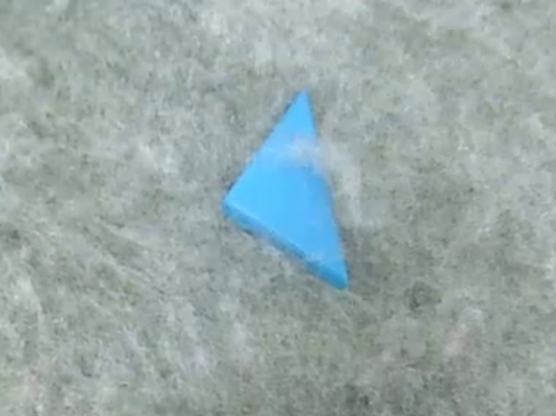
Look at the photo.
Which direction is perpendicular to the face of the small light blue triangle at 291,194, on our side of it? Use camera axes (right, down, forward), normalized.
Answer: x=0.31, y=-0.41, z=-0.86
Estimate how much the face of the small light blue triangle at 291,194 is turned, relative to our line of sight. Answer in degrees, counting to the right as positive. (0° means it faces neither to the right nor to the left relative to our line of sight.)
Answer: 21
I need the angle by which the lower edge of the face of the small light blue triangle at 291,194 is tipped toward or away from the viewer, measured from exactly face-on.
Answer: 27° toward
